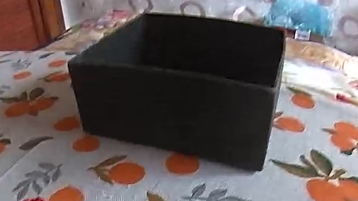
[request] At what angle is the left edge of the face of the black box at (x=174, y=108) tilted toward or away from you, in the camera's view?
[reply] away from me by 22 degrees
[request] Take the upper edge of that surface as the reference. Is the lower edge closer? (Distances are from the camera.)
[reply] no
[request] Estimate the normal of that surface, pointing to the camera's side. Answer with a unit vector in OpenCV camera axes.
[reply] [-0.32, 0.46, -0.83]
